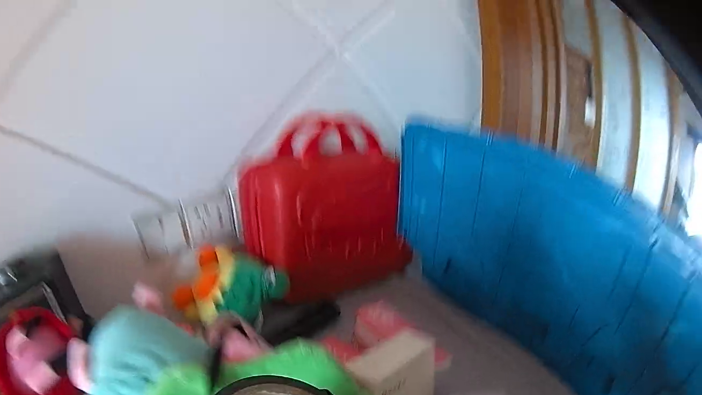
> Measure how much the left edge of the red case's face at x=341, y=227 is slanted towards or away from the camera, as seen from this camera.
Towards by 37 deg
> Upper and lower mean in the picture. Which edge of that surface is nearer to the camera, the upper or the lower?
Upper
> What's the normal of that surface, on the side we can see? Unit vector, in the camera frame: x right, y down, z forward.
x=0.61, y=0.19, z=-0.77
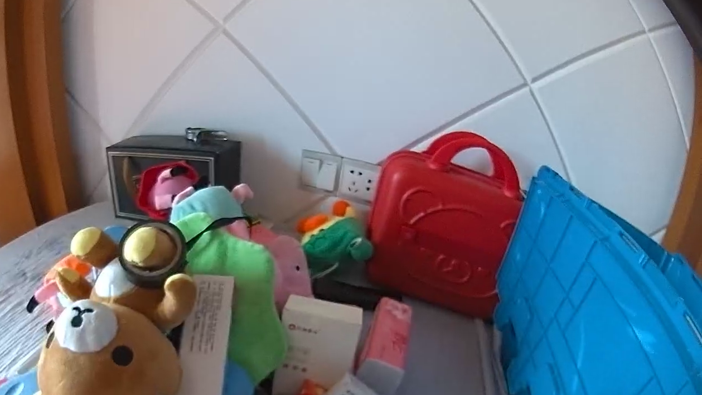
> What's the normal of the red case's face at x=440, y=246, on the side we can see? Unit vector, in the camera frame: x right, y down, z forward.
x=-0.14, y=0.28, z=-0.95
